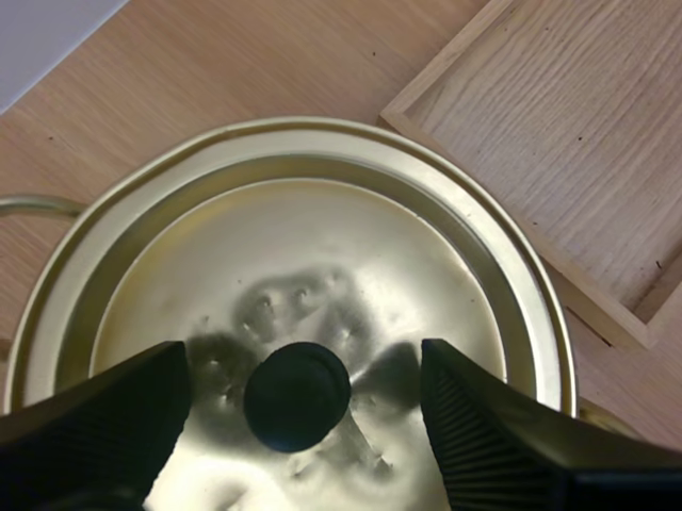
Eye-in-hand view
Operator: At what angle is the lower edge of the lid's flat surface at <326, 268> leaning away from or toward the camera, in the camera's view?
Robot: toward the camera by 9°
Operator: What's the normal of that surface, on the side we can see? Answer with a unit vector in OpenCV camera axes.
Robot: (0.01, -0.18, -0.98)
